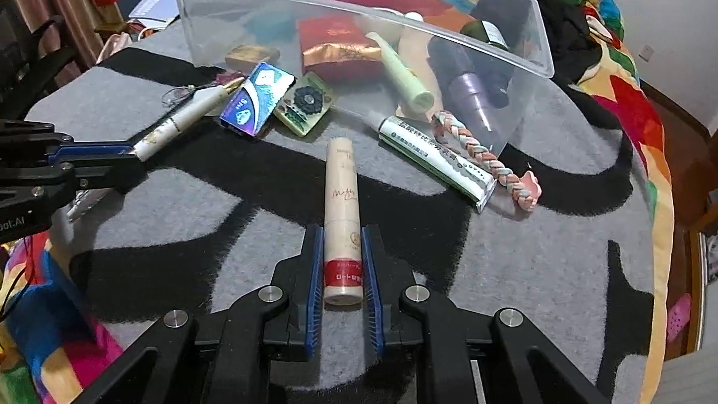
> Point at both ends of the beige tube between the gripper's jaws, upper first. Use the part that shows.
(340, 137) and (343, 307)
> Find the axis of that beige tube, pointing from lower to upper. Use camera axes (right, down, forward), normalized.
(-0.05, -0.84, 0.54)
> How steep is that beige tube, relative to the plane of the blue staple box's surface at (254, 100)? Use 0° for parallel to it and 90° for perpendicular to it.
23°
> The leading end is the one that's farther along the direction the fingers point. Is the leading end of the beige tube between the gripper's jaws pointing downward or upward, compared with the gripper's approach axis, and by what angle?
34° upward
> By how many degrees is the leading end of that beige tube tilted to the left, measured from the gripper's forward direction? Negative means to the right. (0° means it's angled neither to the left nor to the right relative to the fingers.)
1
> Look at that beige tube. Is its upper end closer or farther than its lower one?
Farther
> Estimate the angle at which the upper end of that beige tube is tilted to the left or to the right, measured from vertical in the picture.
1° to the left
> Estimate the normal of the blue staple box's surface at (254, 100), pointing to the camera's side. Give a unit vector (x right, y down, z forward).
(0.12, -0.17, -0.98)
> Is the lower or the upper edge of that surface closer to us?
The lower edge
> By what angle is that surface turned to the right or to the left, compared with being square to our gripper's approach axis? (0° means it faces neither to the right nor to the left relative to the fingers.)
3° to the right
